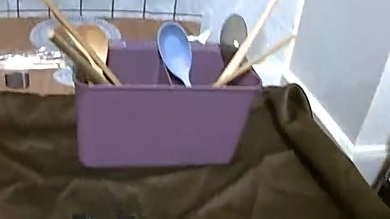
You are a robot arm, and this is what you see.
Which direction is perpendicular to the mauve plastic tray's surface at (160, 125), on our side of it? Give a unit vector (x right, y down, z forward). (0.23, 0.59, -0.77)
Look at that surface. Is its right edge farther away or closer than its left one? farther away
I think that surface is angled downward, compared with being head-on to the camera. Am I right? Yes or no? yes
